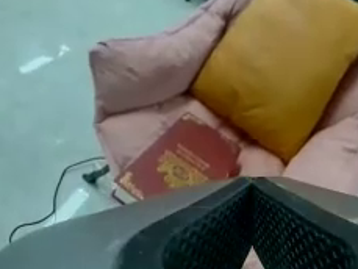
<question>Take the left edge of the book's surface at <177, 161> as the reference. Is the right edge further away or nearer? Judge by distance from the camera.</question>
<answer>further away</answer>
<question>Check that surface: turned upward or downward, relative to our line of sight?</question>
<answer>upward</answer>
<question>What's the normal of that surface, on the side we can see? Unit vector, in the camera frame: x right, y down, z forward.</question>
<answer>(0.30, -0.57, -0.76)</answer>
